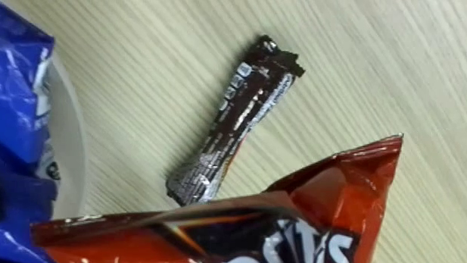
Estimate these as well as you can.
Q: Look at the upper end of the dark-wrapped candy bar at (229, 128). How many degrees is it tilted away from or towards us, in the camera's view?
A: towards by 8 degrees
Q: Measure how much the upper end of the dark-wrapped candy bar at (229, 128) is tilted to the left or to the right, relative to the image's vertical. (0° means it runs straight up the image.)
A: right by 32 degrees
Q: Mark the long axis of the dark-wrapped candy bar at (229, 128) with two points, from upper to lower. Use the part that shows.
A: (282, 43) and (181, 206)
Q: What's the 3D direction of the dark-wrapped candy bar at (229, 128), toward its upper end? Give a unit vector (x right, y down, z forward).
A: (0.53, -0.83, -0.13)
